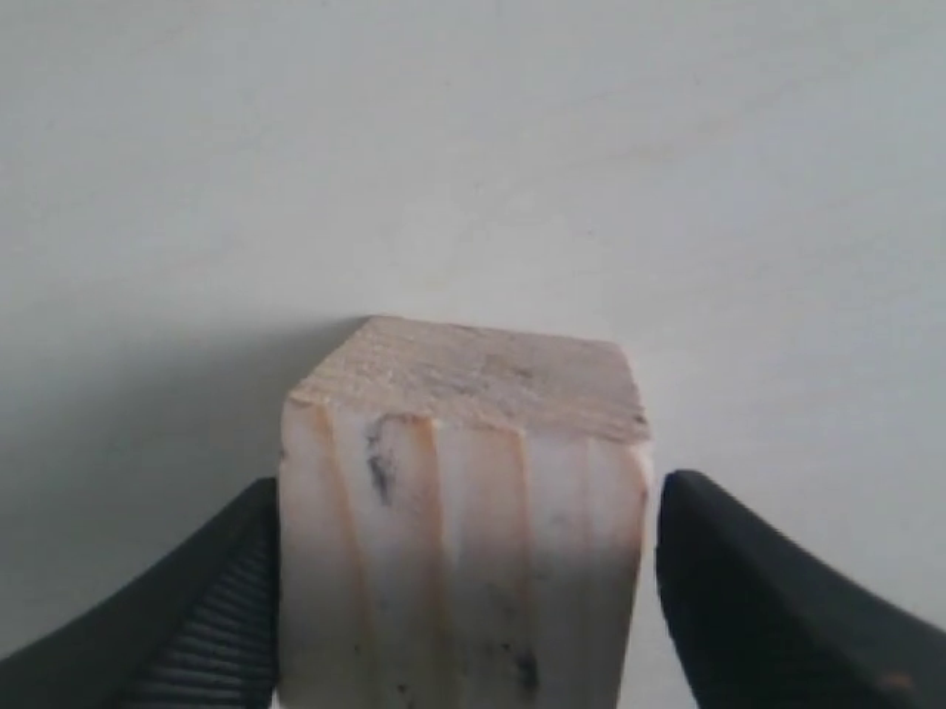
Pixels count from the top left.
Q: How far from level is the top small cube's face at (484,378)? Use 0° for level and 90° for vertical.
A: 89 deg
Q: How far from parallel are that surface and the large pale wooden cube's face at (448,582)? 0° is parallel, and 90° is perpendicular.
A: 90 deg
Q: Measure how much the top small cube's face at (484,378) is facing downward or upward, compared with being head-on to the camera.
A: 70 deg up
